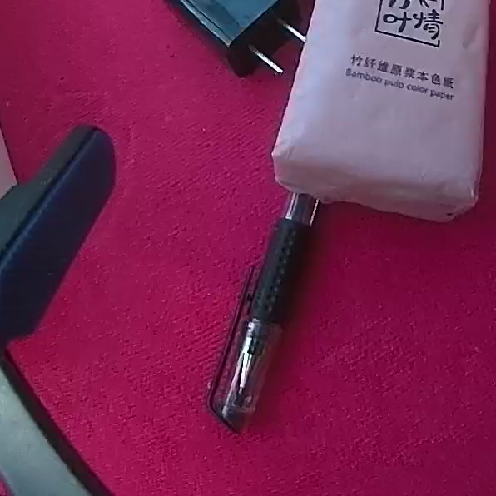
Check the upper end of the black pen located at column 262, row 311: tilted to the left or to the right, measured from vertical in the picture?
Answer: To the right
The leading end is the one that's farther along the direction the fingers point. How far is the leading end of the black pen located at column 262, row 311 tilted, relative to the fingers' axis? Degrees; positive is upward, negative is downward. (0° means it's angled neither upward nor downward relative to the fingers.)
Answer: 41
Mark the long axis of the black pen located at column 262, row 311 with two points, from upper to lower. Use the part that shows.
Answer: column 302, row 193 and column 221, row 426
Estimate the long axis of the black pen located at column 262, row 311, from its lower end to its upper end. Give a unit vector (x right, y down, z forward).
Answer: [0.33, -0.94, 0.02]
